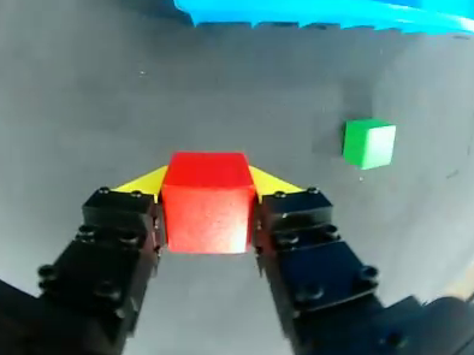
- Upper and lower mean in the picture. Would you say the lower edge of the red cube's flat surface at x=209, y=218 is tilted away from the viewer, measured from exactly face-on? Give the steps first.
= Normal (right, down, forward): [0.11, 0.38, -0.92]
Result: yes
